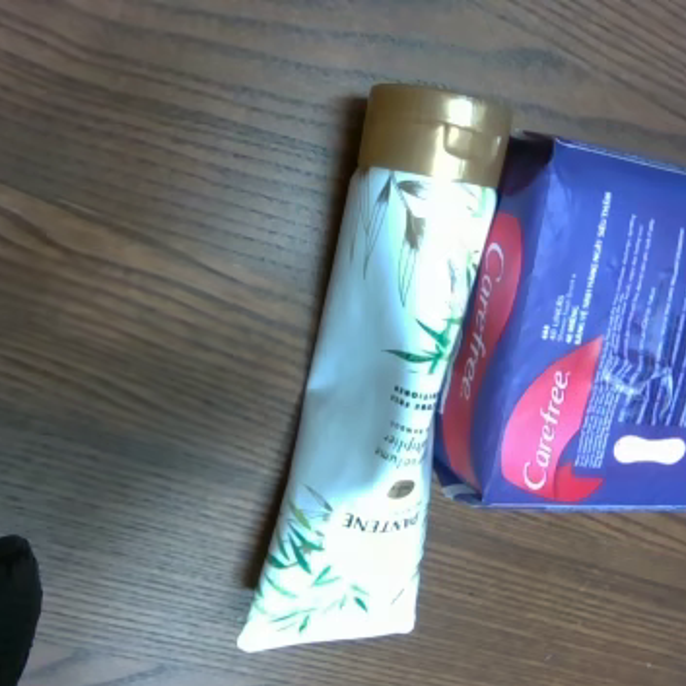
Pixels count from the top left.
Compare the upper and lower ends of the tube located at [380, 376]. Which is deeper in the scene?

Lower

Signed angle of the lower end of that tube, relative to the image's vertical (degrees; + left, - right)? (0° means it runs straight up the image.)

13

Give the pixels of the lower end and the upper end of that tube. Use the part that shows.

[313, 667] and [444, 91]

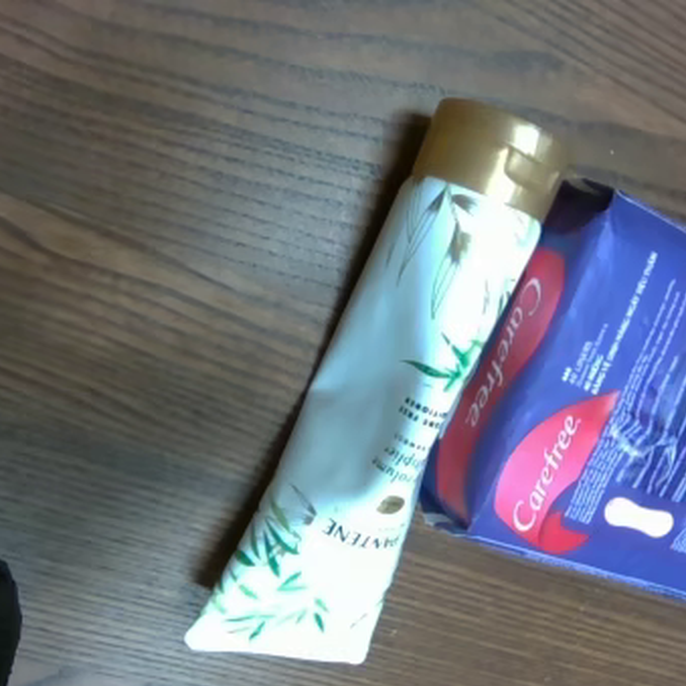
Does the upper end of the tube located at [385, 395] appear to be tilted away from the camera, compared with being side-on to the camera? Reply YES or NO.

NO

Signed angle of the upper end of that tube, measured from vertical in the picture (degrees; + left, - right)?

-22

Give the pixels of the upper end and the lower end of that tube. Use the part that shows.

[499, 110] and [269, 685]

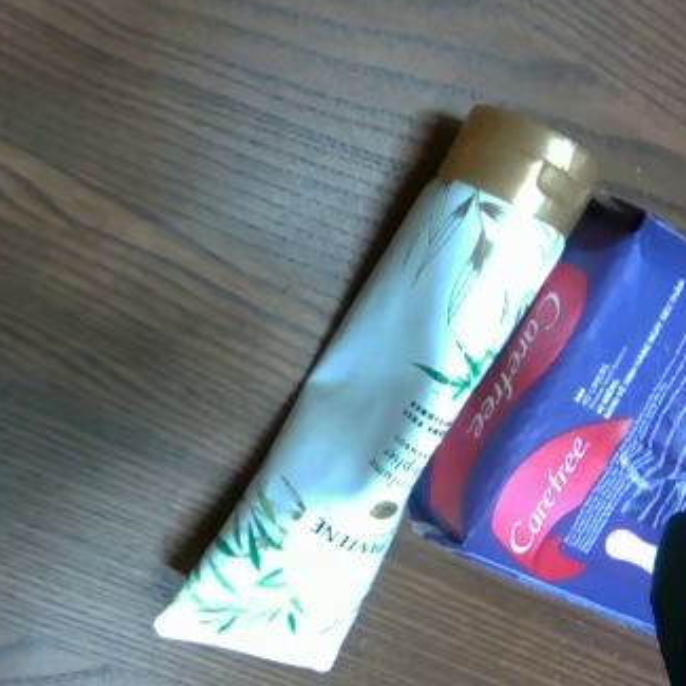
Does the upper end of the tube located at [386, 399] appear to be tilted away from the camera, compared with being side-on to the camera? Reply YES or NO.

NO

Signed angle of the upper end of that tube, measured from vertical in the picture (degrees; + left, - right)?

-29

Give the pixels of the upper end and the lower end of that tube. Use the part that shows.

[539, 124] and [225, 682]

